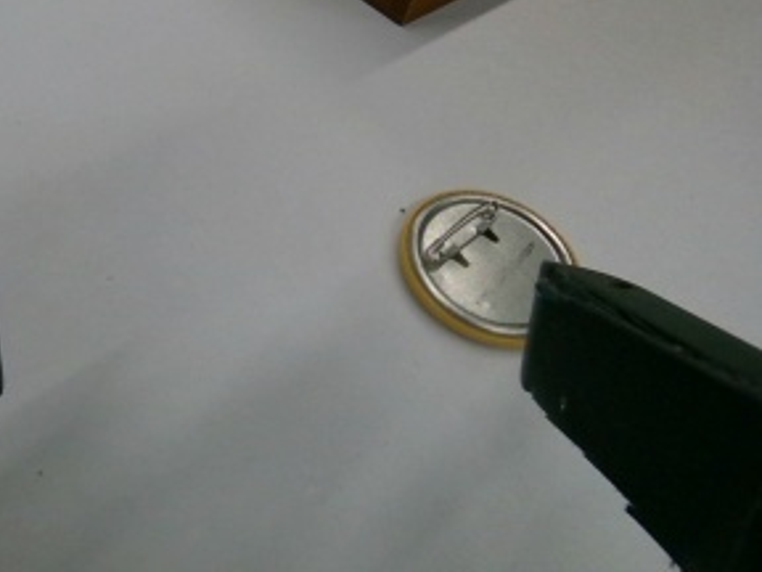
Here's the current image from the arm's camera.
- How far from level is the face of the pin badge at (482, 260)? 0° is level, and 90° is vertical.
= 2°
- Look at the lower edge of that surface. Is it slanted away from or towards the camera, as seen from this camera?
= Towards the camera
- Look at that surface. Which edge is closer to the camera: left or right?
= The left edge
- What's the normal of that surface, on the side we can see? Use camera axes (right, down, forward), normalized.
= x=0.32, y=-0.51, z=-0.80
